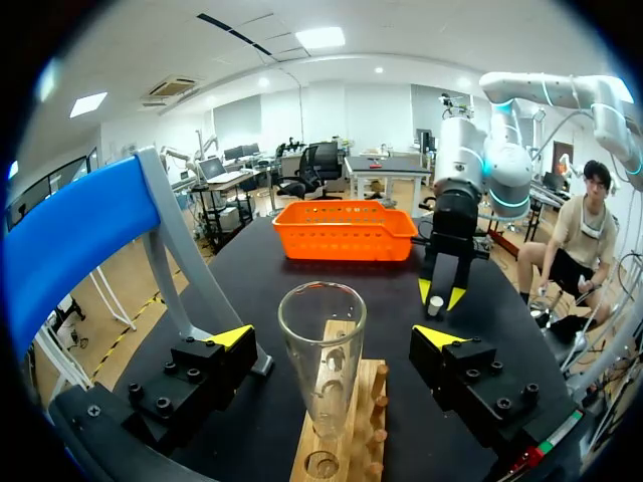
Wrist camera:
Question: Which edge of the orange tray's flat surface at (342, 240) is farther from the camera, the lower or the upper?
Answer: Lower

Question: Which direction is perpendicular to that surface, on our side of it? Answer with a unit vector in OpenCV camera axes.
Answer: [-0.16, 0.62, -0.77]

